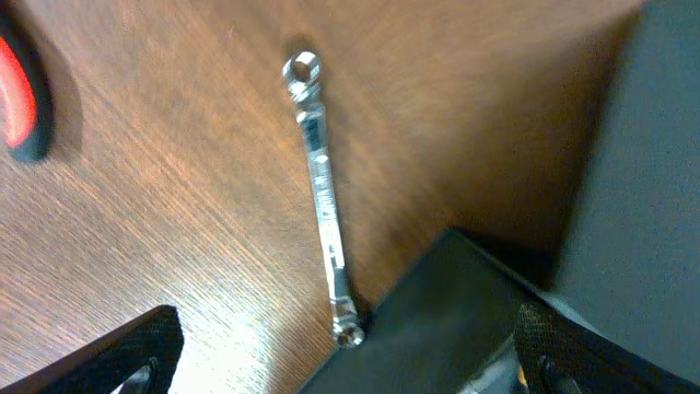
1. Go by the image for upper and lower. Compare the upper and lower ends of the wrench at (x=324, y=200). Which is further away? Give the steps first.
Ends: upper (x=300, y=52); lower (x=348, y=348)
Axis, lower to upper (right, down, forward): x=-0.13, y=-0.93, z=-0.33
Result: lower
